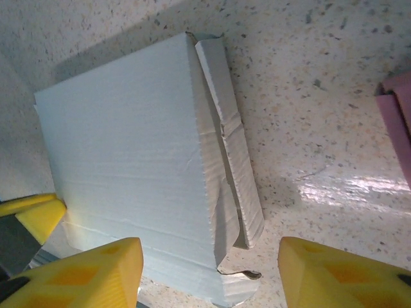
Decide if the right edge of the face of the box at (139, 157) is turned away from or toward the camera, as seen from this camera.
toward the camera
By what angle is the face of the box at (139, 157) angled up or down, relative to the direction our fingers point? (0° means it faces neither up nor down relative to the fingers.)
11 deg up
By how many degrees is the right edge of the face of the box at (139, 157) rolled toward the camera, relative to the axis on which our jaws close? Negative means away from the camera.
34
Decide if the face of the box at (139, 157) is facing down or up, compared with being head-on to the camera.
down
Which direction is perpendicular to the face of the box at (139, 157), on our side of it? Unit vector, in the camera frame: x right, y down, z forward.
[-0.57, 0.21, -0.79]
